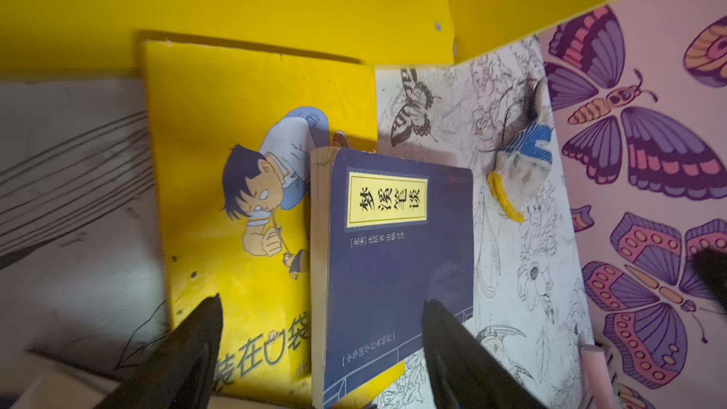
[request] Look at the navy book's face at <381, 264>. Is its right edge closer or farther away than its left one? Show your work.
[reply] Normal (right, down, forward): (0.75, 0.04, -0.66)
Result: farther away
